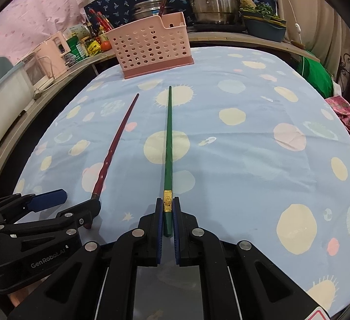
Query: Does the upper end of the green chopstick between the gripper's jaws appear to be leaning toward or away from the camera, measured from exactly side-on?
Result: away from the camera
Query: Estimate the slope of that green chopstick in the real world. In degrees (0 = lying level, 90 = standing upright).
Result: 2 degrees
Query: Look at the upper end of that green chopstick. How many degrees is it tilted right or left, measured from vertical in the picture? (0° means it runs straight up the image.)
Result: right by 1 degree
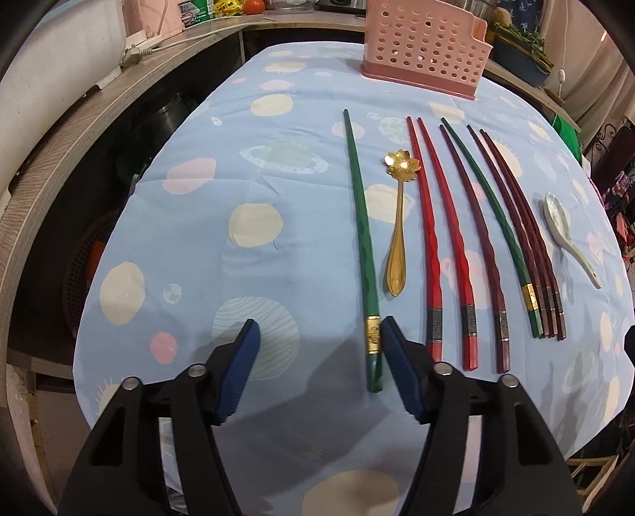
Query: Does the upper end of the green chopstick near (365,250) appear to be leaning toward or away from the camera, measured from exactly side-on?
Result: away from the camera
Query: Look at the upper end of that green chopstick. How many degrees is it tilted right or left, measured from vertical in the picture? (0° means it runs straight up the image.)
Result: left by 6 degrees
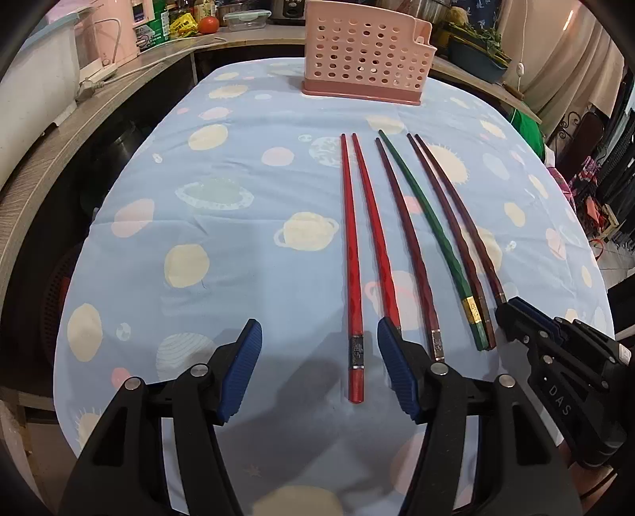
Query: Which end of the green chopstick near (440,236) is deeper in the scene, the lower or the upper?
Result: the upper end
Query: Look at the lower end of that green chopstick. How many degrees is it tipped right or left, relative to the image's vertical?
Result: right by 25 degrees
